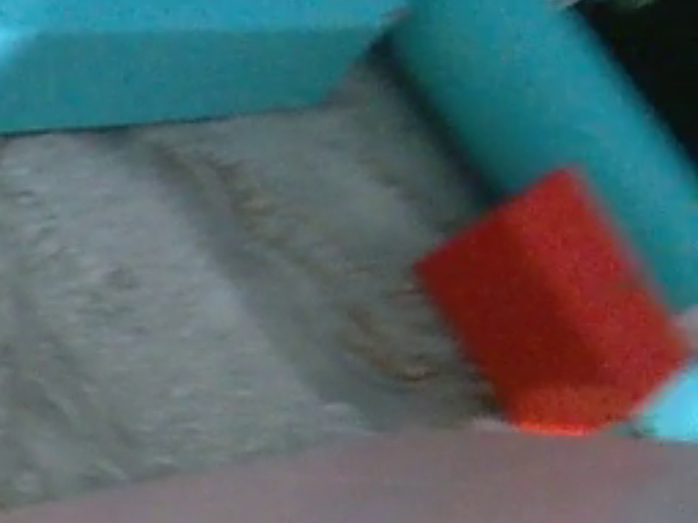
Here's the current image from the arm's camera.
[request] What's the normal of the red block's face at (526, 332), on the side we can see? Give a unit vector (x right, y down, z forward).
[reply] x=-0.52, y=0.37, z=-0.77
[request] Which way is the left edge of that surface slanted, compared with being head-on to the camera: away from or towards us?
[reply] away from us
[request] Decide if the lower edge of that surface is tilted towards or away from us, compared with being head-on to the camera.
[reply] away from us
